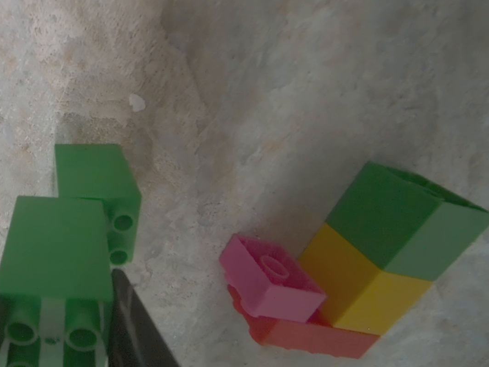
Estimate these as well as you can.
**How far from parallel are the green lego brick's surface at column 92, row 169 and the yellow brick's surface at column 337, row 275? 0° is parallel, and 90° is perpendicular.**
72 deg.

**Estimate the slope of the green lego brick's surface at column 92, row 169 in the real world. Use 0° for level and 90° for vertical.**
88 deg.

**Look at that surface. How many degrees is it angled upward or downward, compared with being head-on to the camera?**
Upward by 55 deg.

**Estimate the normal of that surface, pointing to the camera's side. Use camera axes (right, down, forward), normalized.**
x=0.24, y=-0.82, z=-0.53

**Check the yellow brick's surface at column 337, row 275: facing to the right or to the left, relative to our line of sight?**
To the left.

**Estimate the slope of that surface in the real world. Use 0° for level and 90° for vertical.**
88 deg.

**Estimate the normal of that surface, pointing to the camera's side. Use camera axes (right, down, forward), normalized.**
x=-0.71, y=-0.13, z=-0.69

